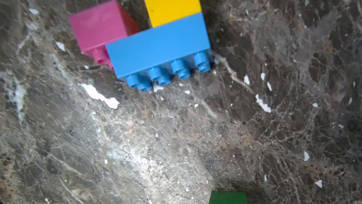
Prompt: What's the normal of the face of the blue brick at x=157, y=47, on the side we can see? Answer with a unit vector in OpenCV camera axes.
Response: x=-0.23, y=-0.07, z=-0.97

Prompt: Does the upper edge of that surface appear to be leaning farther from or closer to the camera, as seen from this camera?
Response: Farther.

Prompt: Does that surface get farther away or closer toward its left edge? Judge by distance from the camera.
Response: Farther away.

